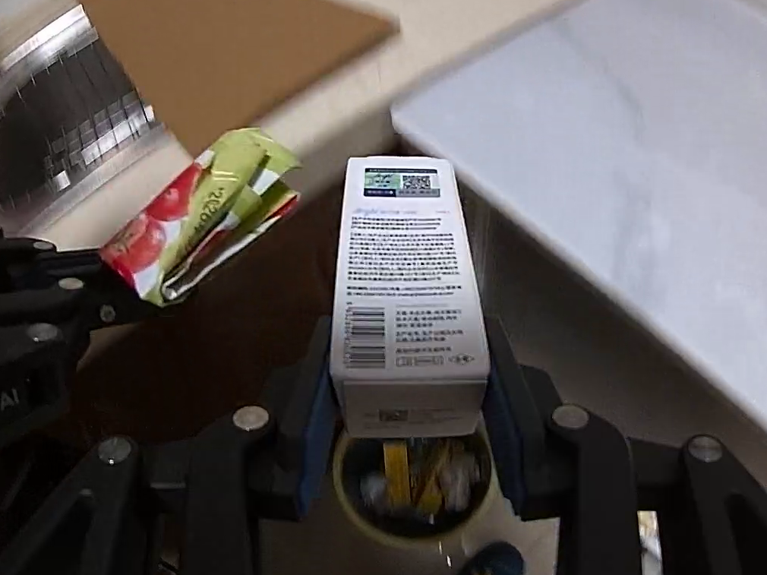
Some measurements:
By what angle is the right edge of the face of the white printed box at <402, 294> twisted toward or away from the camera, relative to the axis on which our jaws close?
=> 1 degree toward.
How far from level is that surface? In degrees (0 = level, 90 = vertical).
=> 11 degrees.
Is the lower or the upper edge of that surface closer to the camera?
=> Lower.
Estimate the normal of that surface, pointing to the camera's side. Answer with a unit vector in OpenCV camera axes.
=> x=-0.05, y=-0.61, z=-0.79
